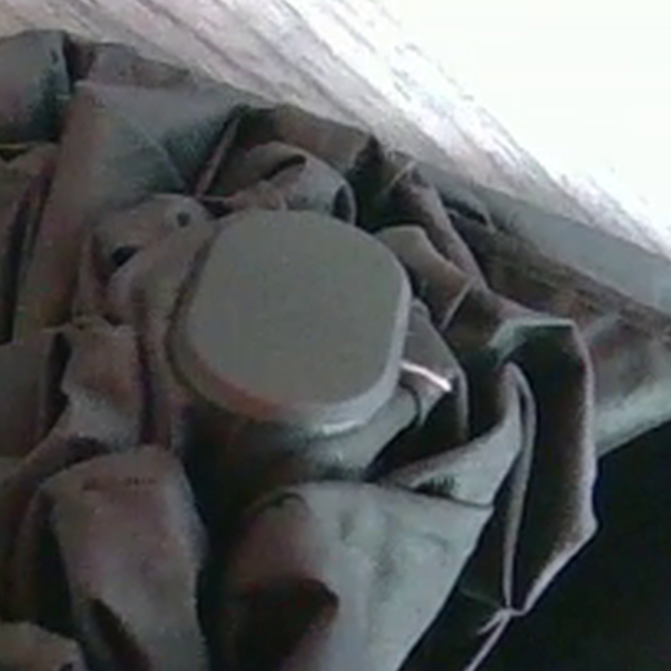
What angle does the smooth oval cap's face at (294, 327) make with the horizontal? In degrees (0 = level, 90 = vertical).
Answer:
72 degrees
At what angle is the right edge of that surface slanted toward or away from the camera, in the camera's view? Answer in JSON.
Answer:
{"direction": "away", "degrees": 7}
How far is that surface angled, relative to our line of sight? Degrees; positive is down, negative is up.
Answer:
-35
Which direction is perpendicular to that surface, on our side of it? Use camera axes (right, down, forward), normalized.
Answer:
x=0.12, y=-0.56, z=-0.82
